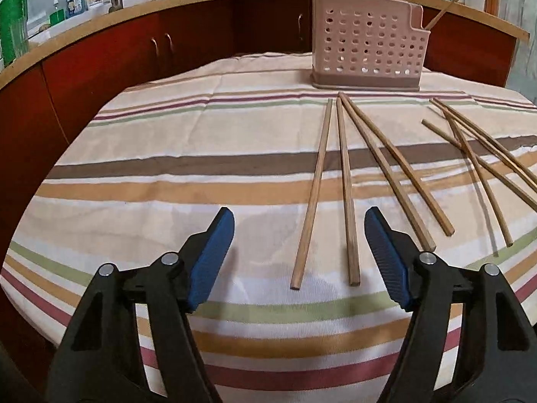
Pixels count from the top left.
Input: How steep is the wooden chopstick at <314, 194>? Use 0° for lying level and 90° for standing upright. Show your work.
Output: Ends: upper <330, 98>; lower <295, 289>
Axis, lower to upper (right, down, forward): x=0.27, y=-0.77, z=0.58
Up: x=-0.09, y=-0.63, z=-0.77
Result: 1 degree.
